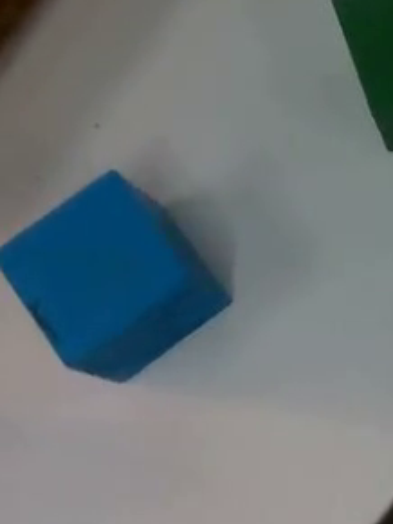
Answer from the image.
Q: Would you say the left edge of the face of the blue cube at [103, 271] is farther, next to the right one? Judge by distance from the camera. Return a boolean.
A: True
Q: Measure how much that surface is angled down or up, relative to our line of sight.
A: Up by 14 degrees
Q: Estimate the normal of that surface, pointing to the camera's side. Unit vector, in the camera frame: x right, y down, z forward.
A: (-0.30, -0.23, -0.92)
